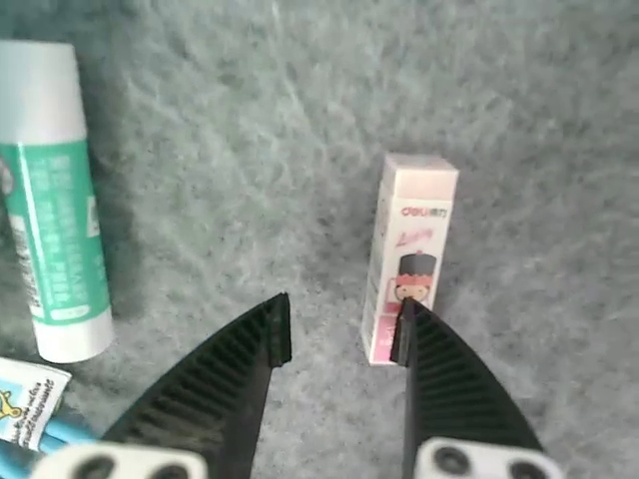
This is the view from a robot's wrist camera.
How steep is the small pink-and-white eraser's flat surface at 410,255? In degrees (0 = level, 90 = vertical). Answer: 3°
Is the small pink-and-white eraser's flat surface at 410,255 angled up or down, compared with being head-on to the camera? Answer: Down
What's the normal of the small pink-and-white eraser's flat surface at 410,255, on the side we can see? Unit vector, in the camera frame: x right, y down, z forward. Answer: x=0.01, y=0.40, z=-0.92
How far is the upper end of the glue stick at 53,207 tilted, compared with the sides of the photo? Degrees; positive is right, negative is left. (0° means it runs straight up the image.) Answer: -8
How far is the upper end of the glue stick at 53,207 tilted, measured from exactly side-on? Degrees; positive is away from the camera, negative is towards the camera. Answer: -21
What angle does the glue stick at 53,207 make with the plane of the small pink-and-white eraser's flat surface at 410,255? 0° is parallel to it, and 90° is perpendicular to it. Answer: 0°
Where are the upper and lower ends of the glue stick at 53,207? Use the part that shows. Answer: 32,41 and 76,362
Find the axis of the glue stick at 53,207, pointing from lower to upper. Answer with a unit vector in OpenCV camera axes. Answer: x=0.09, y=-0.92, z=-0.39
